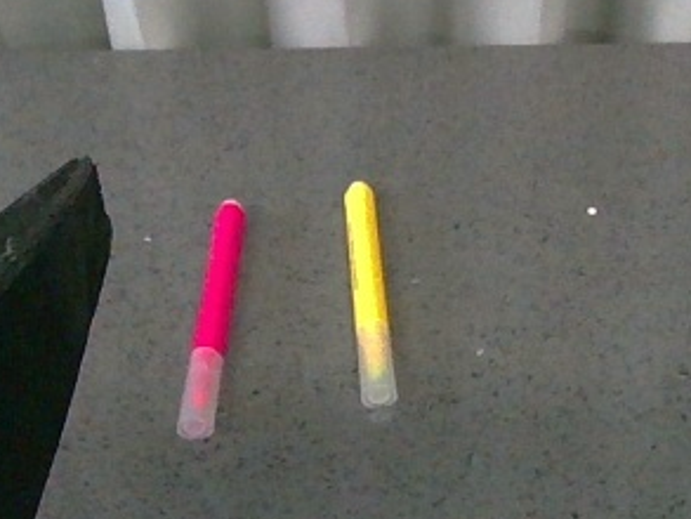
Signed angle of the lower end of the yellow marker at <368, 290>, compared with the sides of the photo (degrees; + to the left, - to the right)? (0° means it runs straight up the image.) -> -6
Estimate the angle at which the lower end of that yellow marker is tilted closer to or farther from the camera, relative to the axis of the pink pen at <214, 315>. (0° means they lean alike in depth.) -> 0°
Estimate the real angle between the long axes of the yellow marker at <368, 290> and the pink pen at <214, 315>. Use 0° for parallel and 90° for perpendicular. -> 4°
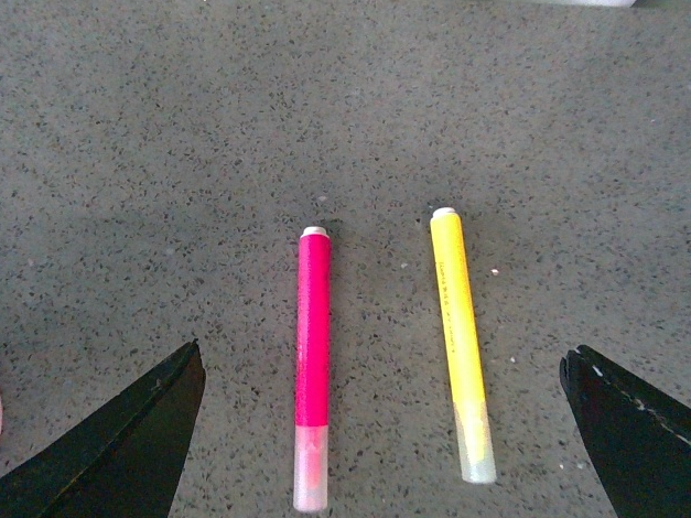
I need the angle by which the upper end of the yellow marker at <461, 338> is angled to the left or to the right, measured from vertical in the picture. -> left by 7°
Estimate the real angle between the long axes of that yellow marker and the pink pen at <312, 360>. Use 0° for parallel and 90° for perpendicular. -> 4°
